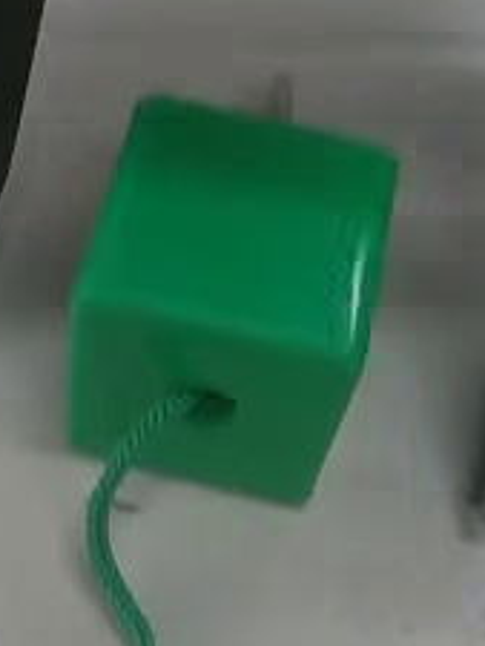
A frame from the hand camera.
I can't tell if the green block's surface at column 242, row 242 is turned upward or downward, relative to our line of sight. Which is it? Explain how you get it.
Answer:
Normal (right, down, forward): x=0.16, y=-0.61, z=-0.77
Result: up
